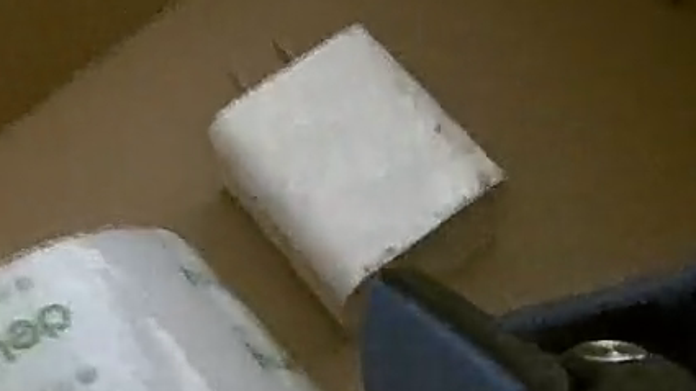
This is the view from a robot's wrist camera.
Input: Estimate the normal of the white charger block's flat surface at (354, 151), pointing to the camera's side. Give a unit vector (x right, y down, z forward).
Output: (-0.03, -0.51, -0.86)
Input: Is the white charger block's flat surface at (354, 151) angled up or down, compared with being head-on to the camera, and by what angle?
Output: Up by 33 deg.
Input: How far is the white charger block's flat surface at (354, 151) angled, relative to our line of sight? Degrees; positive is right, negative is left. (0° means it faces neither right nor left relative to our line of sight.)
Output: -2
